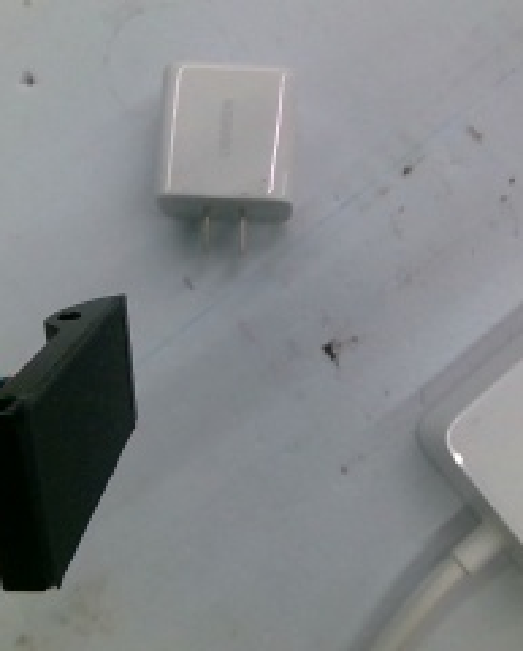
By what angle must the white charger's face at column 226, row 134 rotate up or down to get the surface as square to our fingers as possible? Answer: turn it down by 27°
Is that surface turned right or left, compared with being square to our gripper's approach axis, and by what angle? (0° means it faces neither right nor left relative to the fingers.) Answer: right by 4°
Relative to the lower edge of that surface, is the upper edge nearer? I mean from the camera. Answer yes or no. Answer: no
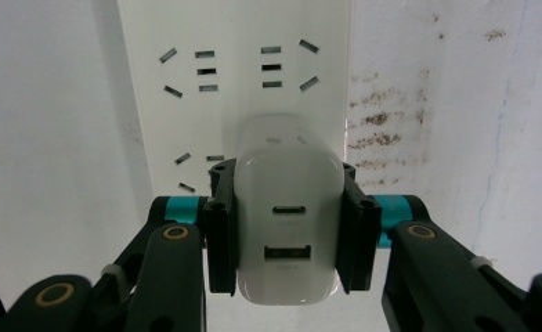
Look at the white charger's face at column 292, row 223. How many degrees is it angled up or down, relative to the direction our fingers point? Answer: 0°
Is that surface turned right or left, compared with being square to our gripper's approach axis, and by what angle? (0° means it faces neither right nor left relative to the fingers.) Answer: right by 1°
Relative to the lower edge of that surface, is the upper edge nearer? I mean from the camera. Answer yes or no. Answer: yes
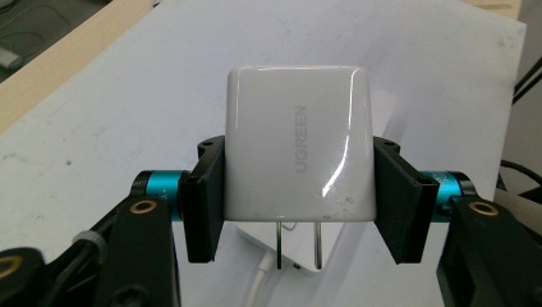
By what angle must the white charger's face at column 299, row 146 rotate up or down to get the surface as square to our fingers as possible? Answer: turn it down by 22°
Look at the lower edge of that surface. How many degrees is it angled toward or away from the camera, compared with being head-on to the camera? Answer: toward by 6°
